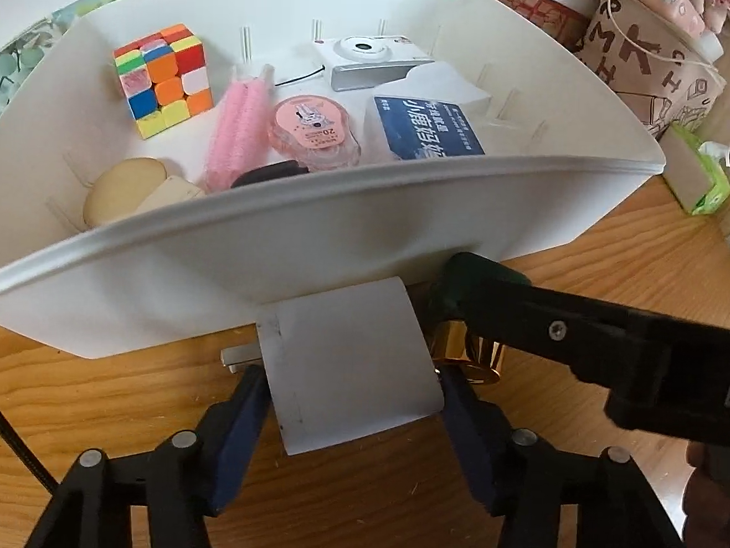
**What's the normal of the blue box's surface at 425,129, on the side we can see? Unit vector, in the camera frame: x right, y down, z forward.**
x=0.14, y=-0.47, z=-0.87

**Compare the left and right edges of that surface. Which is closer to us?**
The left edge

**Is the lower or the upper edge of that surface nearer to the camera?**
The lower edge

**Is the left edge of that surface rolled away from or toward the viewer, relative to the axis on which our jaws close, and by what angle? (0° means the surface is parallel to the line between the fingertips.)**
5° toward the viewer

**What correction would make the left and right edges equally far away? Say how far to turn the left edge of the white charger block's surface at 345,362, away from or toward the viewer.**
Turn it 3° away from the viewer

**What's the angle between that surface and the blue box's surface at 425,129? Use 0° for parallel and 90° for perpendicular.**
3°

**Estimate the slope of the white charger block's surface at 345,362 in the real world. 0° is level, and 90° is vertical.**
3°

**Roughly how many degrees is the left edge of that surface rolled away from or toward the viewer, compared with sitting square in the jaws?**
3° toward the viewer

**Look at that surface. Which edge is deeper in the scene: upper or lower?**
The upper edge

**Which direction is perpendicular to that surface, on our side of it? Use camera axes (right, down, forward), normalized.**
x=0.11, y=-0.44, z=-0.89

